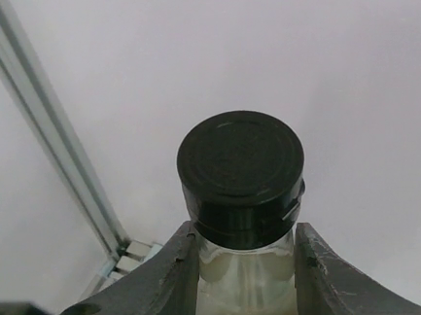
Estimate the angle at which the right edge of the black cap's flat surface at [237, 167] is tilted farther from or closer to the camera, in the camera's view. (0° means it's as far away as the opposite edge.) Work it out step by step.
Normal (right, down, forward): [-0.08, -0.64, -0.76]
Result: 2° closer
